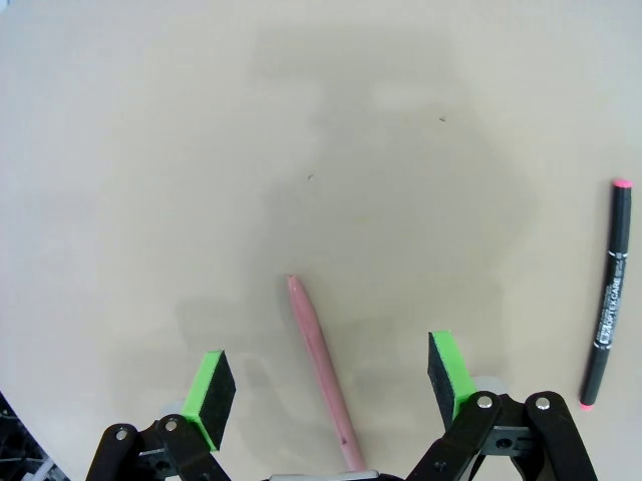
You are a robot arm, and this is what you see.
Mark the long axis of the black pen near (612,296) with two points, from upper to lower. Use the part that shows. (622,179) and (583,409)
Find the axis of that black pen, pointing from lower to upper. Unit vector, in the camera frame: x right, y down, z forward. (-0.17, -0.94, -0.29)
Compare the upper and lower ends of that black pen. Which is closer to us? Upper.
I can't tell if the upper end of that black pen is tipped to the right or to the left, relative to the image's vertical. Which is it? Right.
